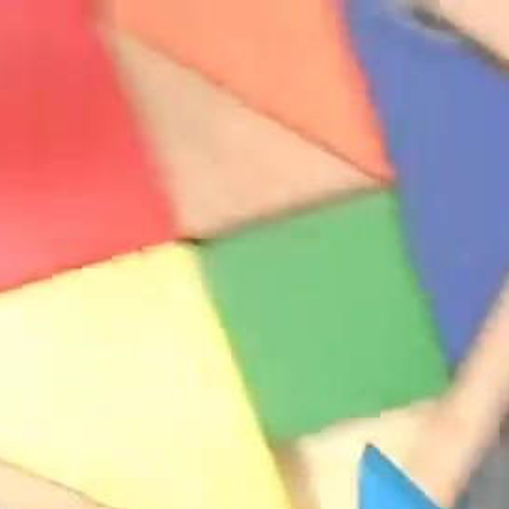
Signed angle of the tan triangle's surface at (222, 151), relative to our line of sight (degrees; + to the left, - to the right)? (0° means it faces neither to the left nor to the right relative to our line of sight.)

11

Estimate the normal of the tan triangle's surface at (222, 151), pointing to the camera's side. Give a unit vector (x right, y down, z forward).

x=-0.15, y=0.04, z=-0.99

